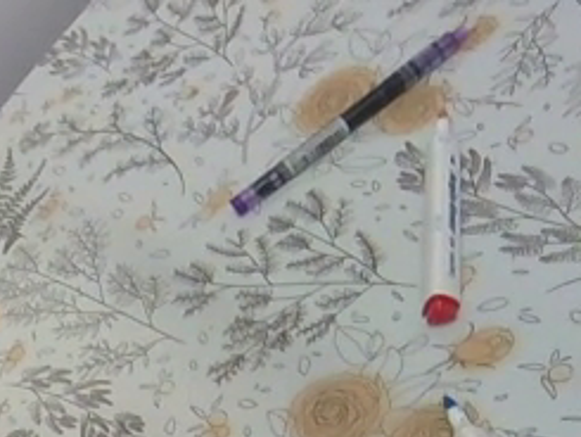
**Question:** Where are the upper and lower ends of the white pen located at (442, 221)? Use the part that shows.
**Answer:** (442, 115) and (442, 322)

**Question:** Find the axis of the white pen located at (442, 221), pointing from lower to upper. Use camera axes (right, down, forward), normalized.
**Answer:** x=-0.01, y=-0.72, z=0.70

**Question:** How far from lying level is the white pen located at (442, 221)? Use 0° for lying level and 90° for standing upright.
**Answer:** 2 degrees

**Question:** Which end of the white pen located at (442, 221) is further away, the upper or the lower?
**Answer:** the upper end

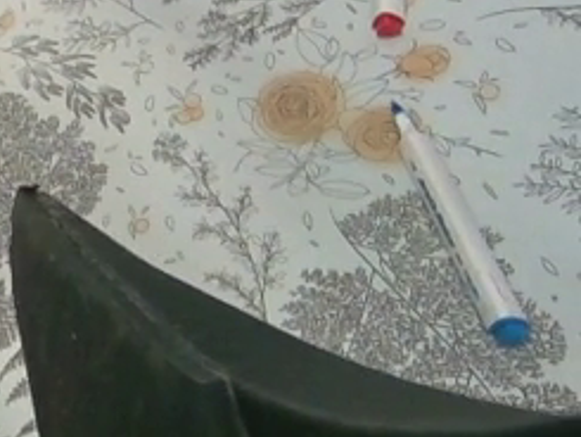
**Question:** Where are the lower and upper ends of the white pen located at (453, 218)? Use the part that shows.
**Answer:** (518, 344) and (395, 102)

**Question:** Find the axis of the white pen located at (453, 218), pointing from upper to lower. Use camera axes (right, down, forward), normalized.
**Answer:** x=0.27, y=0.84, z=-0.47

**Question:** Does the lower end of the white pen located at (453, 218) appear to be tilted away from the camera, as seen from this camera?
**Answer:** no

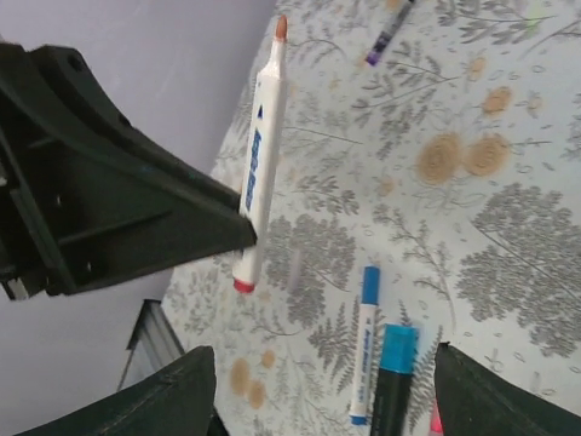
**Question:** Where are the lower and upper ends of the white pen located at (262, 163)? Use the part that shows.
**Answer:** (249, 293) and (278, 15)

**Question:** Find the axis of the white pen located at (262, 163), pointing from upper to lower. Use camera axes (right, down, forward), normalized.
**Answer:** x=-0.13, y=0.97, z=0.21

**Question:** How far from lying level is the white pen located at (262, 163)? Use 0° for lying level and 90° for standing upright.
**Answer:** 16 degrees

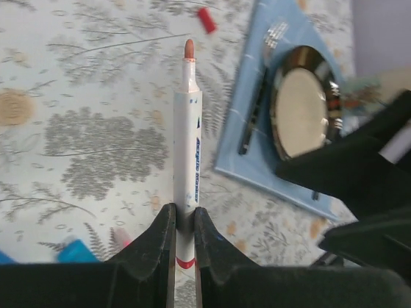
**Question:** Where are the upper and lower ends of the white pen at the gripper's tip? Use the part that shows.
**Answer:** (189, 39) and (184, 268)

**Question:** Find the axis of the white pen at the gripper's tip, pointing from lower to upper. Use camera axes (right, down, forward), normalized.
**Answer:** x=0.04, y=-0.96, z=-0.27

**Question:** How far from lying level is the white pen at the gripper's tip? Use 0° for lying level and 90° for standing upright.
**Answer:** 14 degrees

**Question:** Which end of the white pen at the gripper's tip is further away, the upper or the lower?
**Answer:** the lower end

